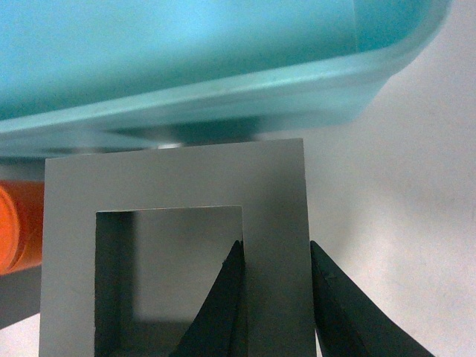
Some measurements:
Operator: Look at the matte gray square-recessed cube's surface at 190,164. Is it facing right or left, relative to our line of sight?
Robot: left
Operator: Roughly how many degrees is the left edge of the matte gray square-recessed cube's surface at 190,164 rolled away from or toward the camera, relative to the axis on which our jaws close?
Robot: 7 degrees away
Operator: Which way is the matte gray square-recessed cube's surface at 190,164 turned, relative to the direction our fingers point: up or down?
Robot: up
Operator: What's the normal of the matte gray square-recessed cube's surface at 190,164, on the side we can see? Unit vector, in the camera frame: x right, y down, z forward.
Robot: [-0.12, -0.13, -0.98]
